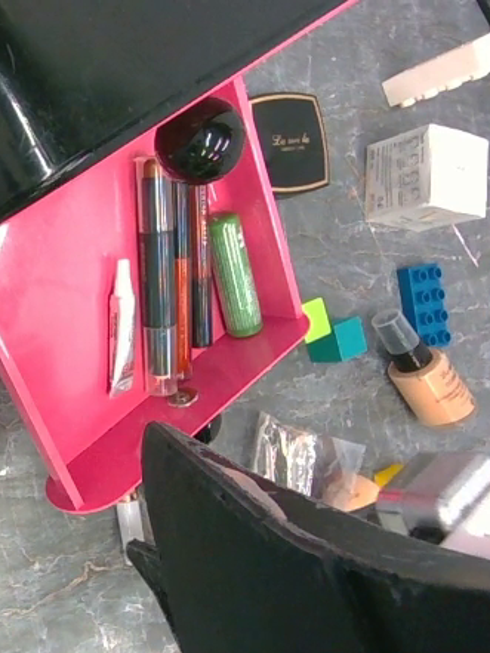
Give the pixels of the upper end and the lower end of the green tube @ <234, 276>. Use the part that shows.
<221, 214> and <247, 336>
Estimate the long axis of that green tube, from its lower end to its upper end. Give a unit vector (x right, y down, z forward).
x=-0.18, y=-0.89, z=-0.43
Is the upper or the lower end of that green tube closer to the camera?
upper
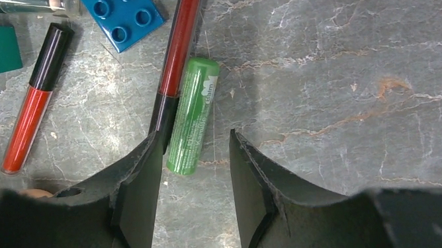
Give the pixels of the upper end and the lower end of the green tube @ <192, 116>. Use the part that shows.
<206, 59> and <179, 174>
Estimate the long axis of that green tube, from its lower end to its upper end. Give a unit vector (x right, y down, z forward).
x=0.25, y=-0.92, z=-0.31
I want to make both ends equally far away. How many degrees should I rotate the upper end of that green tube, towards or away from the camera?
turn it 18 deg away from the camera
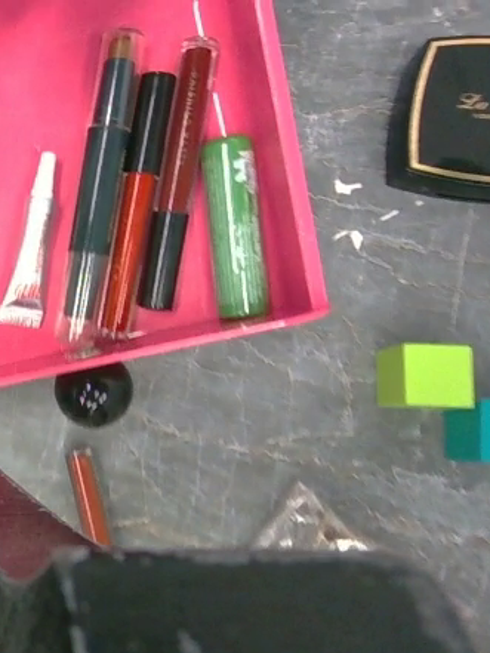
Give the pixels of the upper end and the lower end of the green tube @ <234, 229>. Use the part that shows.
<223, 138> and <245, 317>
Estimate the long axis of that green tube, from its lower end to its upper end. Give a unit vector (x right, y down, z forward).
x=-0.12, y=-0.99, z=-0.11
